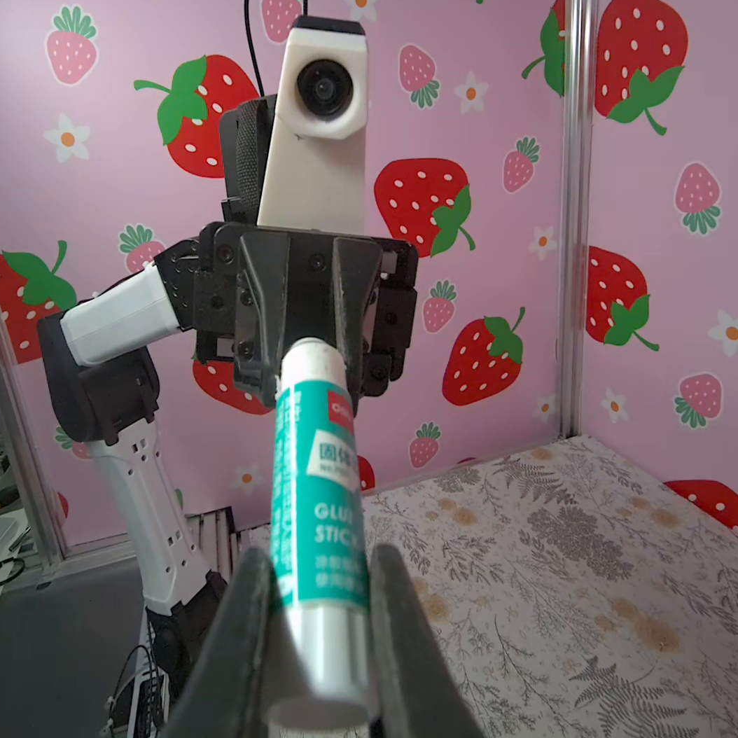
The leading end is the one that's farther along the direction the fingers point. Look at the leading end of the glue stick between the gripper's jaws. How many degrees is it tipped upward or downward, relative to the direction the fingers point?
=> 4 degrees upward.
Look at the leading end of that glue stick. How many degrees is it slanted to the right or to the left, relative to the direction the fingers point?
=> 3 degrees to the left.
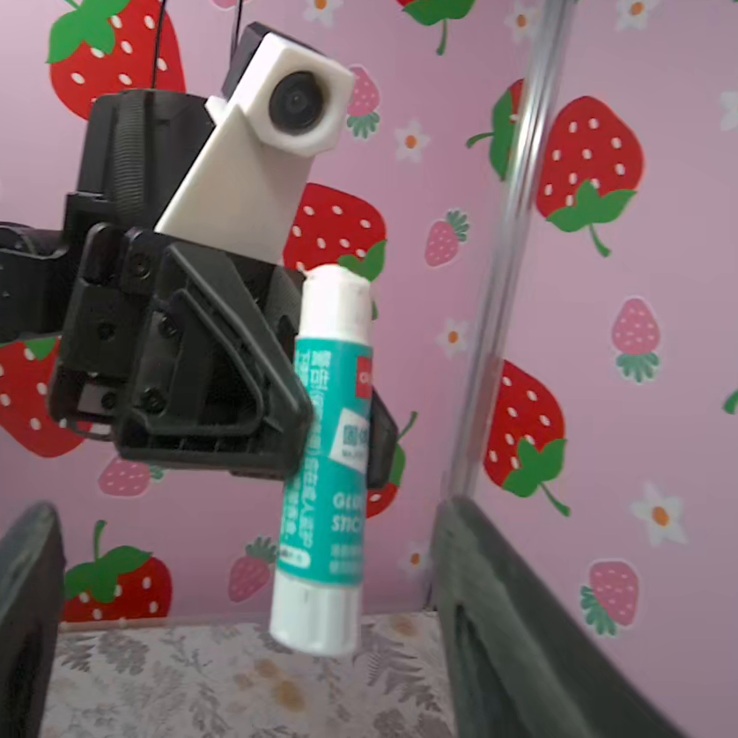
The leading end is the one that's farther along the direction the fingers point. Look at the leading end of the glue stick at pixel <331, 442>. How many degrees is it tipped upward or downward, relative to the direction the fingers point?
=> 46 degrees upward.
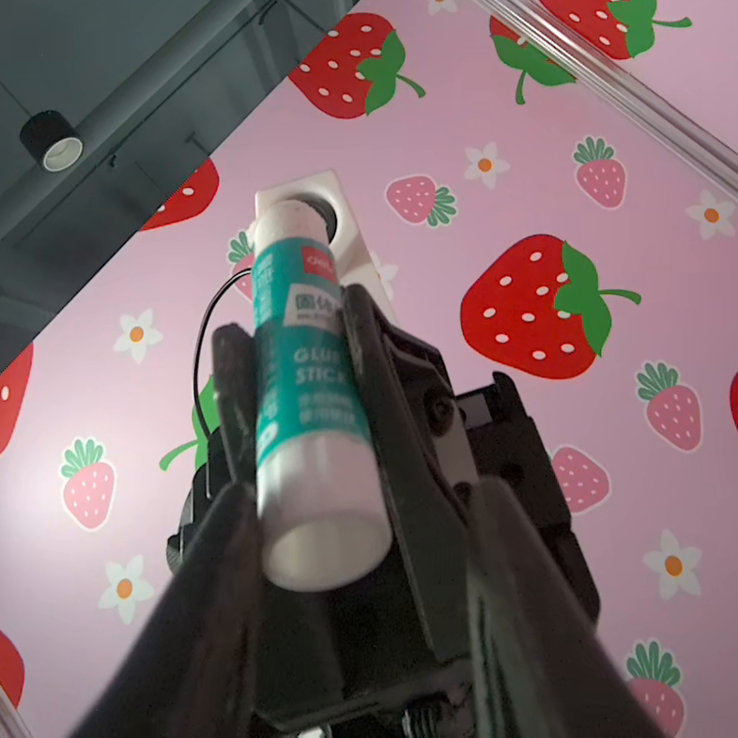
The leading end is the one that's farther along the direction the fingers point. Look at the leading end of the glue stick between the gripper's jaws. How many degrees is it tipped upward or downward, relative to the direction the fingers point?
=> 7 degrees upward.
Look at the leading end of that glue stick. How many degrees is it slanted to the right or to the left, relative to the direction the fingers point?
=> 11 degrees to the left.
